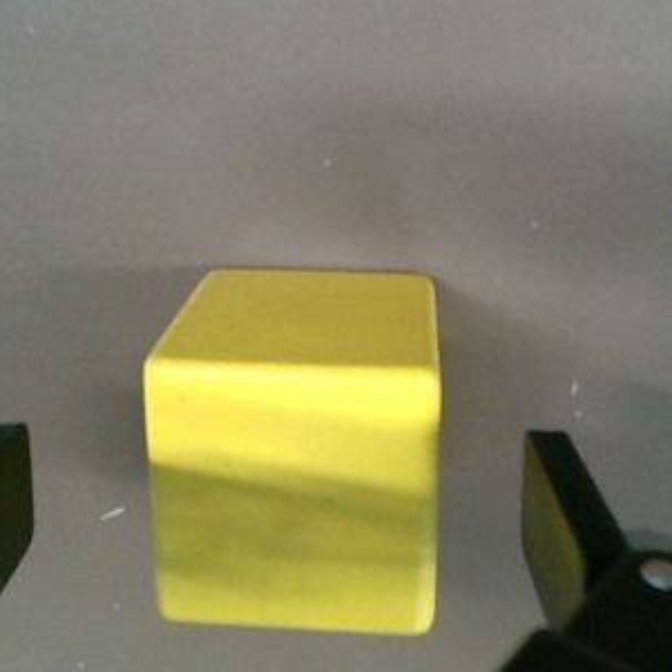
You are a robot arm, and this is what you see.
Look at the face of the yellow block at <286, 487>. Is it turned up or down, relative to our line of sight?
Down

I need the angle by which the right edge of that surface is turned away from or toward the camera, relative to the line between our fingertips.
5° toward

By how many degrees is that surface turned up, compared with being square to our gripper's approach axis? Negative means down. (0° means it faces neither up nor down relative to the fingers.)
-2

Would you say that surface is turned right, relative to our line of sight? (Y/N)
N

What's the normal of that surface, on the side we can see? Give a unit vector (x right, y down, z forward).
[-0.08, 0.37, -0.93]

